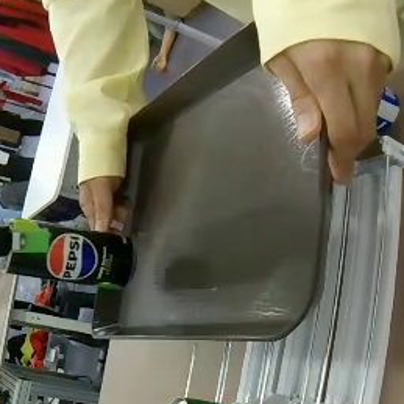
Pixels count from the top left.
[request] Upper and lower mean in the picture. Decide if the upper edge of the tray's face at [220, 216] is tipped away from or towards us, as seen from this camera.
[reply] Away.
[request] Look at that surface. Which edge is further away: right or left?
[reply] Left.
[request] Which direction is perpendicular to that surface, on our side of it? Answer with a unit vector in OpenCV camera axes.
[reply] x=-0.83, y=-0.29, z=-0.48
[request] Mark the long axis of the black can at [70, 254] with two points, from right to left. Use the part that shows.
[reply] [133, 266] and [8, 243]
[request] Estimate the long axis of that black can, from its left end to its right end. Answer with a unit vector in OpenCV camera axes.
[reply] x=0.69, y=0.23, z=0.68
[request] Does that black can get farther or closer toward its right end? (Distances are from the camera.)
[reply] Farther.
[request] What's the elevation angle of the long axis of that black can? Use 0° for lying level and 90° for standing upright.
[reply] 74°.
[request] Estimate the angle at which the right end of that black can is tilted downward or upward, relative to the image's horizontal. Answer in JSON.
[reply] {"direction": "down", "degrees": 11}
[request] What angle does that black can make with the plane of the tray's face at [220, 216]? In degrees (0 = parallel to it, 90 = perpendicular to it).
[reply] 75°.
